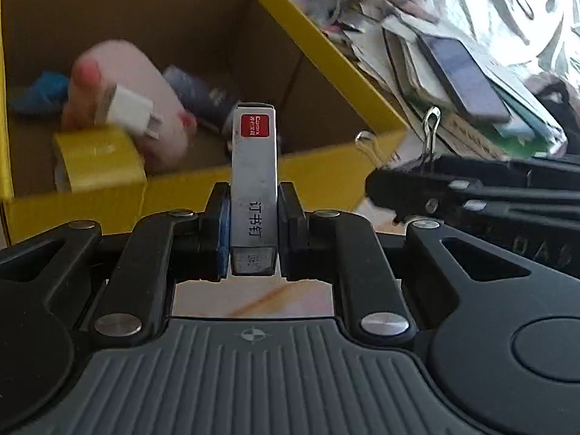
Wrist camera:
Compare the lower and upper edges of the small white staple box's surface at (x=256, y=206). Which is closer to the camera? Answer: lower
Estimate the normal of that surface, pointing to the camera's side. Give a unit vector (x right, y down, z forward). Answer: [0.02, -0.36, -0.93]
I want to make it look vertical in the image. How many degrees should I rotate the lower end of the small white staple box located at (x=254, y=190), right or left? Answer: turn it right by 2°
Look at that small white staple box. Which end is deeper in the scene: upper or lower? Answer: upper
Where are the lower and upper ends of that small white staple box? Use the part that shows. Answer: (x=252, y=276) and (x=256, y=103)
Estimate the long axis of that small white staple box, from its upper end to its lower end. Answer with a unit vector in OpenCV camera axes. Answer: [0.02, 0.92, -0.38]
